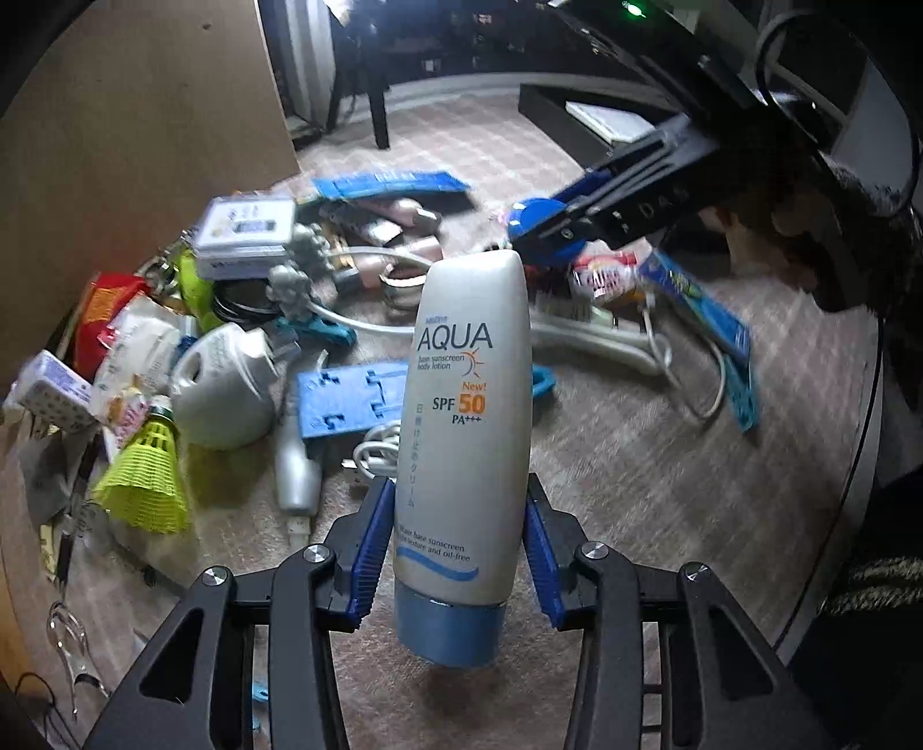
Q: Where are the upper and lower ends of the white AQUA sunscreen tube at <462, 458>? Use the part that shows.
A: <473, 246> and <448, 667>
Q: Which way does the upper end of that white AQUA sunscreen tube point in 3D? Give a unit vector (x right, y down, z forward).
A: [0.06, -0.98, 0.20]
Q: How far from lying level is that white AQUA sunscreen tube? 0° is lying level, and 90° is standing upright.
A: 17°.
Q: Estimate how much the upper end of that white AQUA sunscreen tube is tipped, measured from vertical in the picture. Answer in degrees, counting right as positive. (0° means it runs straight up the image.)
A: 3
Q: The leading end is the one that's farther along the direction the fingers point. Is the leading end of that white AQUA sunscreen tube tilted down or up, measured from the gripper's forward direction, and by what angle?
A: 66° up.
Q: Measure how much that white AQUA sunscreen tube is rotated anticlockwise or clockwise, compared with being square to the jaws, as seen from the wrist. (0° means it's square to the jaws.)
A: 3° clockwise.
